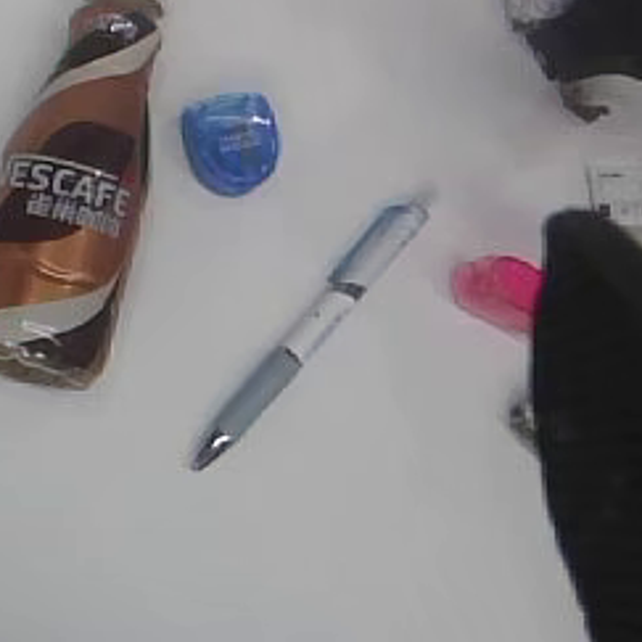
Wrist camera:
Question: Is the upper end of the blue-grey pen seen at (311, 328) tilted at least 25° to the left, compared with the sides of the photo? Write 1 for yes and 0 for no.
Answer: 0

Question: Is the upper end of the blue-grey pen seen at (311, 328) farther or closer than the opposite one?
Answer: farther

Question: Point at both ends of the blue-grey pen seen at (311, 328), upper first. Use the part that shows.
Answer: (423, 193) and (195, 469)

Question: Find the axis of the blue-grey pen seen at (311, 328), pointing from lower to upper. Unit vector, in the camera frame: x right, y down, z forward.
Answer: (0.62, -0.72, 0.29)

